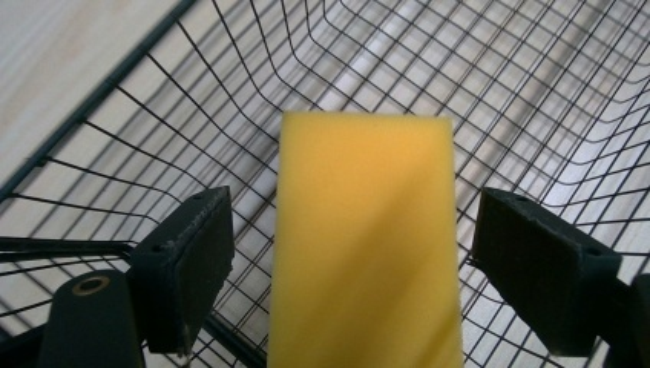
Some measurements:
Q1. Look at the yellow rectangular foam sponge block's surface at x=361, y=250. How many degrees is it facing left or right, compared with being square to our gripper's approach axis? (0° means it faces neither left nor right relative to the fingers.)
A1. 0°.

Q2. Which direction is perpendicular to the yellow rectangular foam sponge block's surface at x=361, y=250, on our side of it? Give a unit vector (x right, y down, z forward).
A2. x=0.00, y=-0.19, z=-0.98

